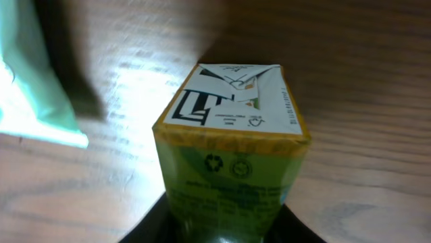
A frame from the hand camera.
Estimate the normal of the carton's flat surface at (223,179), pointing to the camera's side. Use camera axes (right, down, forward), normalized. x=-0.13, y=0.45, z=-0.88
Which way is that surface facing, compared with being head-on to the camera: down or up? down
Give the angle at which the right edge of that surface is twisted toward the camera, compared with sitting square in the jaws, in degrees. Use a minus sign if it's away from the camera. 7
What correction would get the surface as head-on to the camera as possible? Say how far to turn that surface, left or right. turn it right by 7 degrees
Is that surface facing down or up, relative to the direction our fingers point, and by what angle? down by 2 degrees
